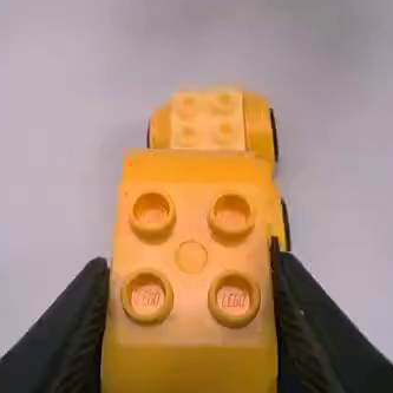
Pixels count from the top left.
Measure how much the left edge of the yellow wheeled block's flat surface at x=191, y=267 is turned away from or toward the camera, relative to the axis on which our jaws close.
away from the camera by 2 degrees
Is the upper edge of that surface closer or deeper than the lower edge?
deeper
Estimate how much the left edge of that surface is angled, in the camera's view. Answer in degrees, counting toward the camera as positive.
-3
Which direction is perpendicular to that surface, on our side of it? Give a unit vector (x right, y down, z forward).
(-0.04, -0.38, -0.92)
